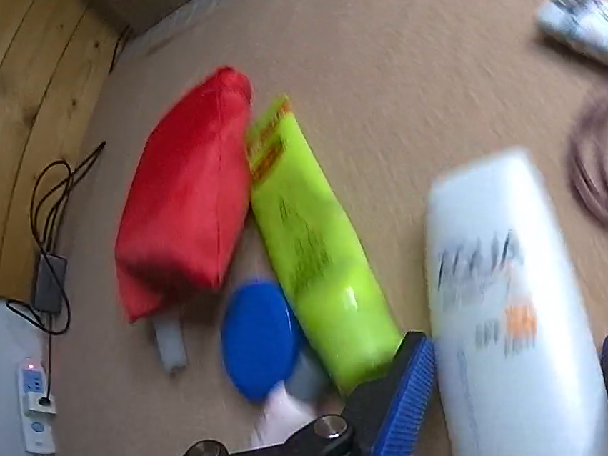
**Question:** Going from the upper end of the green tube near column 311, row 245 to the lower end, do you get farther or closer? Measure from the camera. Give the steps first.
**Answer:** Ends: lower column 377, row 380; upper column 260, row 104
Axis, upper to lower (right, down, forward): x=0.28, y=0.66, z=-0.70
Result: Closer

